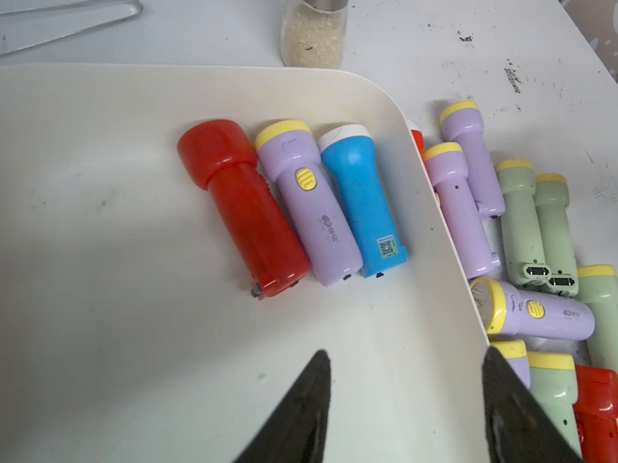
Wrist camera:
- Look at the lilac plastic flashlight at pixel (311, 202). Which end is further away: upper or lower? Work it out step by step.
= Ends: upper (276, 123); lower (345, 279)
Axis, lower to upper (right, down, forward): (-0.41, -0.89, 0.21)
Result: The upper end.
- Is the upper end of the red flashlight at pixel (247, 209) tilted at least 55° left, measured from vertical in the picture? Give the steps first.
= Ends: upper (198, 124); lower (292, 285)
Result: No.
